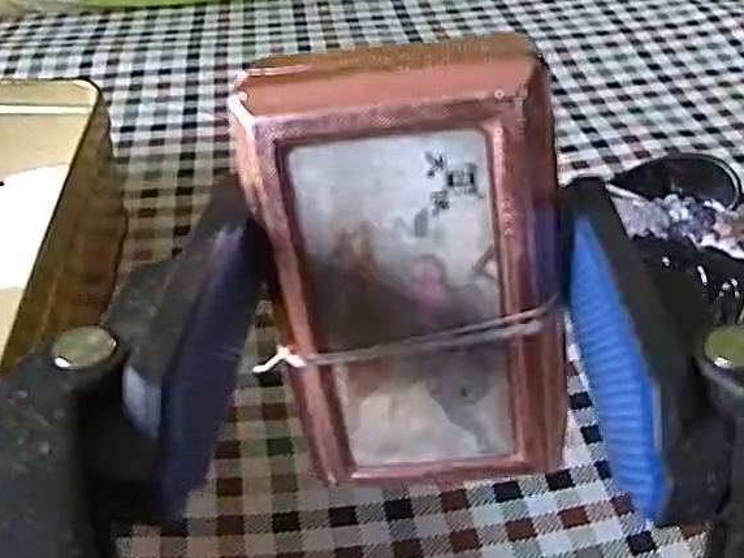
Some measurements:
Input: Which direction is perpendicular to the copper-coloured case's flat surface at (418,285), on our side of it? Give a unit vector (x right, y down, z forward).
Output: [-0.02, 0.50, -0.86]
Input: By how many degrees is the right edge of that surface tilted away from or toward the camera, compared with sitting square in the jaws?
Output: 0°
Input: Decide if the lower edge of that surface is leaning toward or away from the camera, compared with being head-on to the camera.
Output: Away
